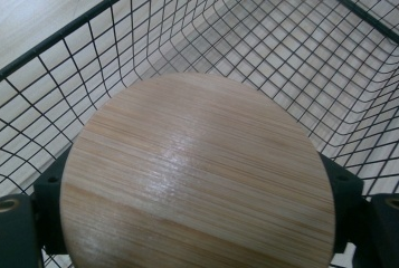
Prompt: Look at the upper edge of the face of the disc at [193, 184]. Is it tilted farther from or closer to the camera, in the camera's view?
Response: Farther.

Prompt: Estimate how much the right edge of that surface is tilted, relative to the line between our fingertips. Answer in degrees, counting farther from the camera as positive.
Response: 1

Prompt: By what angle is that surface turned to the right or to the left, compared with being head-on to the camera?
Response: Right by 8°.

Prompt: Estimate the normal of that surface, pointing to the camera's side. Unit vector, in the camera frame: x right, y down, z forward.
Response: (0.15, -0.38, -0.91)

